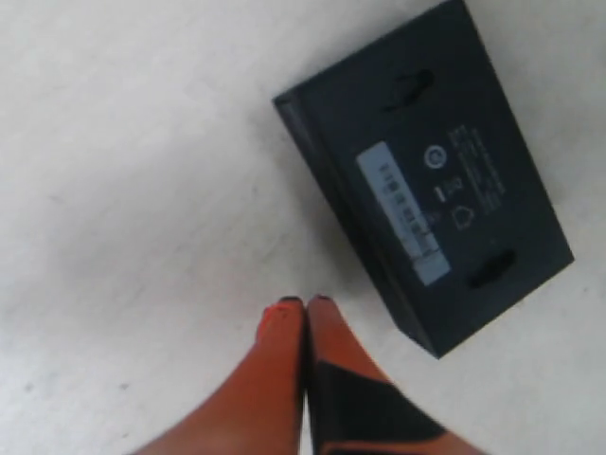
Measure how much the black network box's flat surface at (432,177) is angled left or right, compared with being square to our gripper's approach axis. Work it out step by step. Normal (right, down, forward): (0.30, 0.17, -0.94)
Fingers: (0.00, -0.39, 0.92)
Result: 18 degrees right
